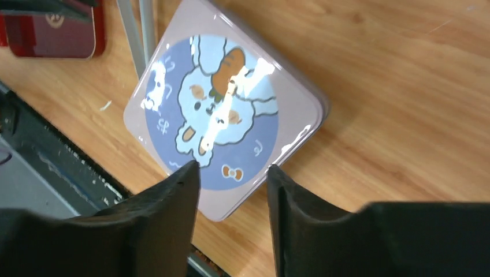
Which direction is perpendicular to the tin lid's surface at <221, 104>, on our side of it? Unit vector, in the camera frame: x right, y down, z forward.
(-0.40, 0.20, -0.89)
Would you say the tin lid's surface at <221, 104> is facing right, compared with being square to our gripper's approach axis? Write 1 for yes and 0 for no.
0
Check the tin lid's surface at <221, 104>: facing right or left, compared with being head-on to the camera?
left
